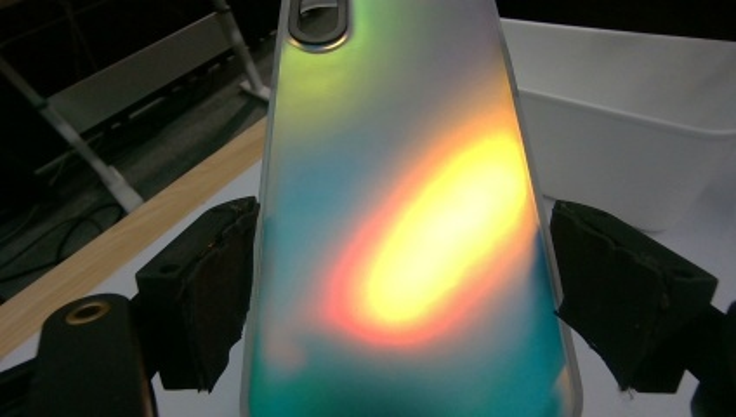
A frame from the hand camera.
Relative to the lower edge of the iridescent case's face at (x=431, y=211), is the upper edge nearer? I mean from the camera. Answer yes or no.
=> No.
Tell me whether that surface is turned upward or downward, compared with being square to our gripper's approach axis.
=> Up.
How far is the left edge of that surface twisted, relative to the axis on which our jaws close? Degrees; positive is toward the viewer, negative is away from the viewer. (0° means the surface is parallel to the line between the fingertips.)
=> -4
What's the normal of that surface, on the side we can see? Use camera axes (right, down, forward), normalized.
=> [-0.07, -0.25, -0.97]
